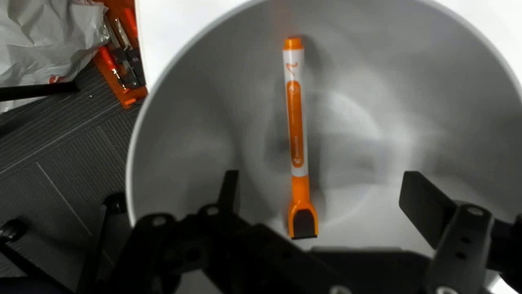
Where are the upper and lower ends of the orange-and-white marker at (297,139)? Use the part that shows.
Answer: (290,37) and (304,238)
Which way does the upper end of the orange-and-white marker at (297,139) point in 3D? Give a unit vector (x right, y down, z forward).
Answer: [-0.11, -0.90, -0.42]
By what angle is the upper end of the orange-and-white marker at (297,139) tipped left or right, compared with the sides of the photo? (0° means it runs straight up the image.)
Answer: 4 deg left
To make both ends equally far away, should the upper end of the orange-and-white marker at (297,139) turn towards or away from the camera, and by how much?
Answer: turn it 27 deg away from the camera
